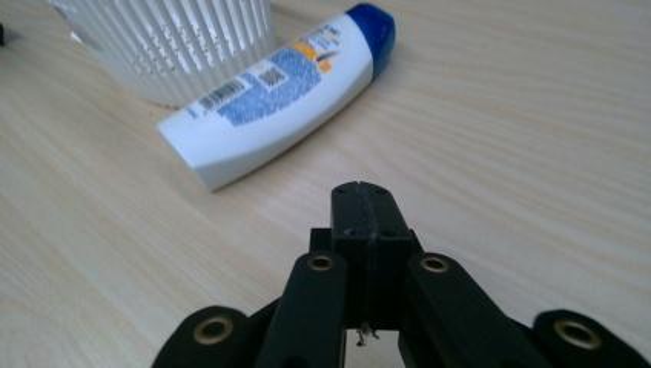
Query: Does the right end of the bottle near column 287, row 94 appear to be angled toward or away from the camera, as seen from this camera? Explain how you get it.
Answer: Ends: right column 391, row 18; left column 188, row 166
Axis, left to right (right, down, forward): (0.71, -0.63, 0.31)
Result: Away.
